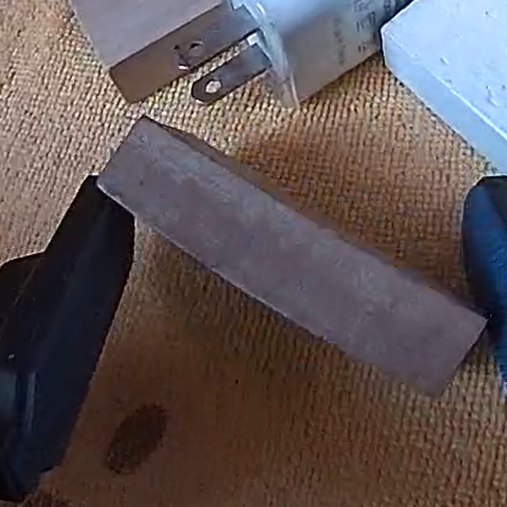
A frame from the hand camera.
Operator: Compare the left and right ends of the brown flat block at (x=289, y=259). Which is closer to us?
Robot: right
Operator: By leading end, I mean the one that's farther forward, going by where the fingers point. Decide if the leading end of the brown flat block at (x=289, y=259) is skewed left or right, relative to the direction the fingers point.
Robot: left
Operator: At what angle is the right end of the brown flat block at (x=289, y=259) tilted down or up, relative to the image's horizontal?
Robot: 32 deg down
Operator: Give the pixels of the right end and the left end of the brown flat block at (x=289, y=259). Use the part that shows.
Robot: (x=464, y=363) and (x=119, y=144)
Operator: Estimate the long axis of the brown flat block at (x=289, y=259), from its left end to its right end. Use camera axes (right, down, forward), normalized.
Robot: [0.81, 0.54, -0.23]
